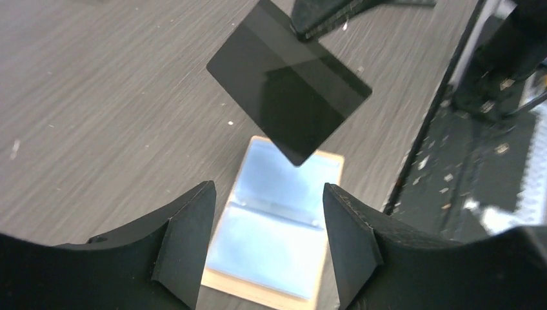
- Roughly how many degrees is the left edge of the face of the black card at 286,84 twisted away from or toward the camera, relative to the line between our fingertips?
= 23° away
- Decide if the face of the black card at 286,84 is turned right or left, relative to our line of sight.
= left
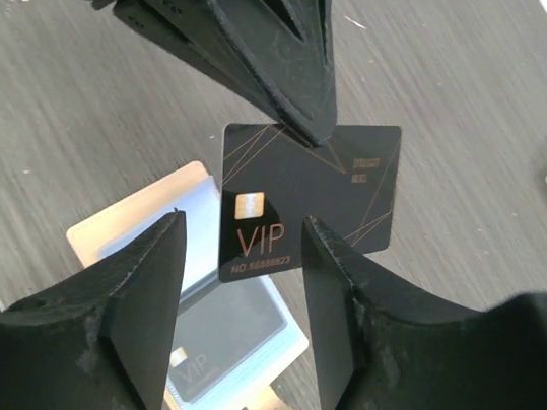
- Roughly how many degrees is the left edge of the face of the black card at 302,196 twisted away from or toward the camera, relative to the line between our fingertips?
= 31° toward
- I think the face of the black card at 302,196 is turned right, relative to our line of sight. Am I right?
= yes
